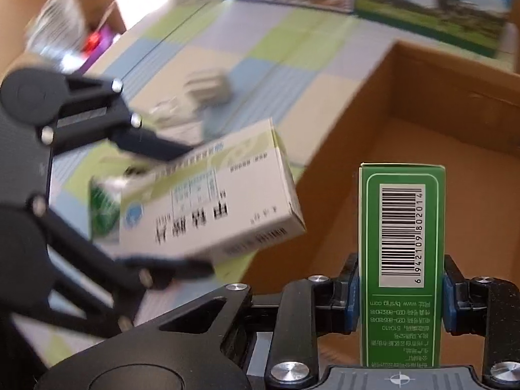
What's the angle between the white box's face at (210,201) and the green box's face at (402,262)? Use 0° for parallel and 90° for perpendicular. 22°
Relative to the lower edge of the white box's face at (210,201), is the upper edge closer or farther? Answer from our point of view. Farther
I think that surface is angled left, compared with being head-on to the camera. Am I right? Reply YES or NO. YES
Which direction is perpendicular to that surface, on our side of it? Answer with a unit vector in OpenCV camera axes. x=-0.39, y=-0.46, z=-0.79
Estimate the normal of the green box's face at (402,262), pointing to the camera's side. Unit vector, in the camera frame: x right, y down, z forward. x=-0.31, y=-0.13, z=-0.94
